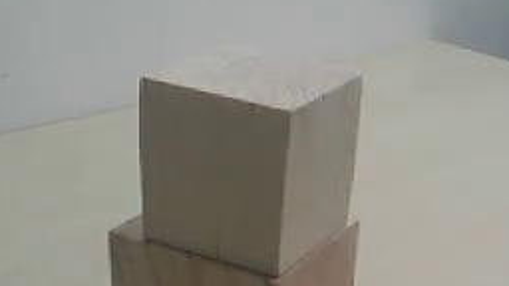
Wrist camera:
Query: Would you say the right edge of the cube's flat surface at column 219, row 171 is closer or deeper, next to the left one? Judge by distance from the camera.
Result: closer
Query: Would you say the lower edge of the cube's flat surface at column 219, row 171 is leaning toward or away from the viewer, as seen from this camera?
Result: away from the viewer
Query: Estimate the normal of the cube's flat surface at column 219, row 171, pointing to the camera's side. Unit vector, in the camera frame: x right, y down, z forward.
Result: x=-0.47, y=0.28, z=-0.83
